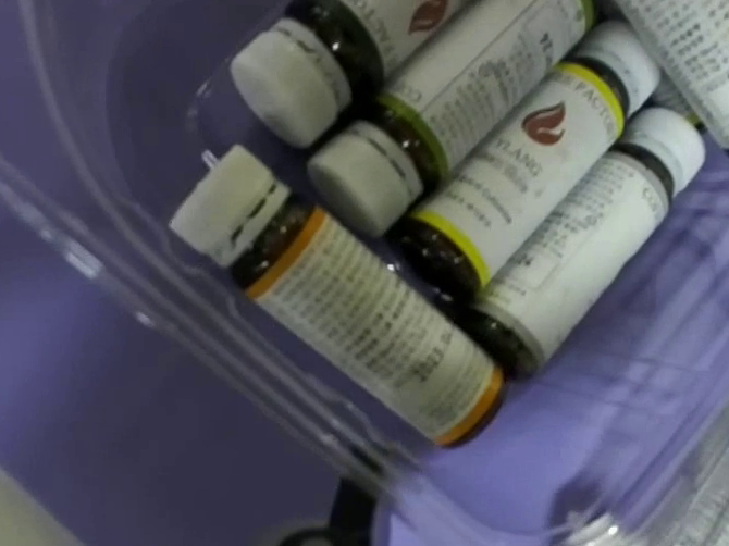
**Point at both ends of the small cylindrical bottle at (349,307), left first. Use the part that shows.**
(199,182) and (488,422)

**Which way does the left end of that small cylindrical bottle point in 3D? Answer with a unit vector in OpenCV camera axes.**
(-0.73, -0.63, -0.28)

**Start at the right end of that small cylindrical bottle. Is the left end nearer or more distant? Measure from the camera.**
Nearer.

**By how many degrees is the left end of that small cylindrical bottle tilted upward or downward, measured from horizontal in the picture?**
Up by 40°.

